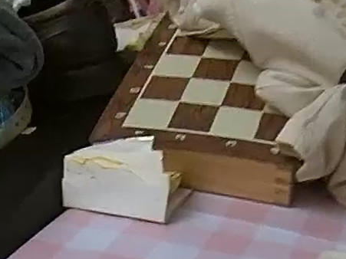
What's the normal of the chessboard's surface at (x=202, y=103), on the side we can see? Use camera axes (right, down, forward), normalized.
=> [-0.12, -0.73, -0.68]
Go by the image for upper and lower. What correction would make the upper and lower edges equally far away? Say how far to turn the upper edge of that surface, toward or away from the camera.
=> Turn it toward the camera by 50°
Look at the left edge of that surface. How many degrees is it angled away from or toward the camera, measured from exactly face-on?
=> Away by 7°
